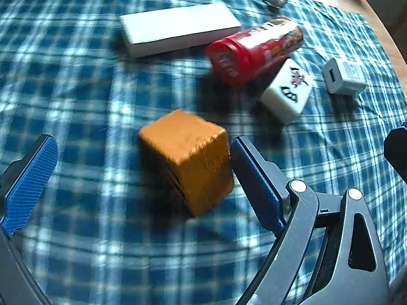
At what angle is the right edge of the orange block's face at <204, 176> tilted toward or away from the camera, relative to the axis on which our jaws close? 22 degrees away
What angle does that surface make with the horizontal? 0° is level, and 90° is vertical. 41 degrees
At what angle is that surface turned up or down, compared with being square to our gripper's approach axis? 13 degrees up
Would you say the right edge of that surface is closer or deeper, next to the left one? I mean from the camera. Deeper
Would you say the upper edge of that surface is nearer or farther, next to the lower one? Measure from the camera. Nearer
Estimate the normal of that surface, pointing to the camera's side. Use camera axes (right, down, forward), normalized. [0.61, 0.33, -0.72]
